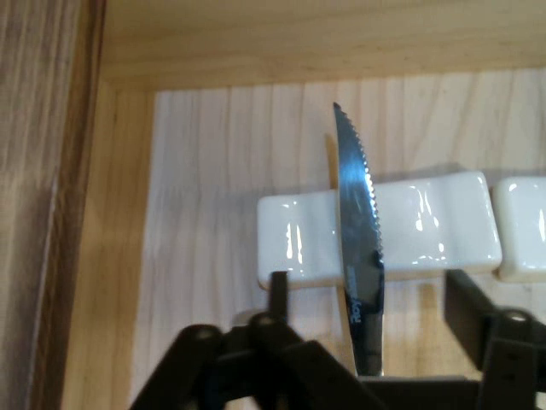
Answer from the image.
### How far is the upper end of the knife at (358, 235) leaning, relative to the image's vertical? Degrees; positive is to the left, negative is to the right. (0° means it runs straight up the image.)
6

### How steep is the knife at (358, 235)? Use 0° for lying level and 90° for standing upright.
8°.

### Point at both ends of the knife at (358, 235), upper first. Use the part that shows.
(345, 102) and (373, 375)

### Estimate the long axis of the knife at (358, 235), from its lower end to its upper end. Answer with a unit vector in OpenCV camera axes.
x=-0.08, y=-0.99, z=0.11

